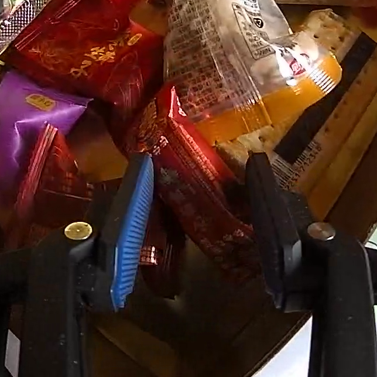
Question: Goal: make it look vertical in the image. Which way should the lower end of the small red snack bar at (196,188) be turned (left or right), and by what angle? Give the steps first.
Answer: Ends: lower (248,279); upper (147,95)
Result: turn it left by 29°

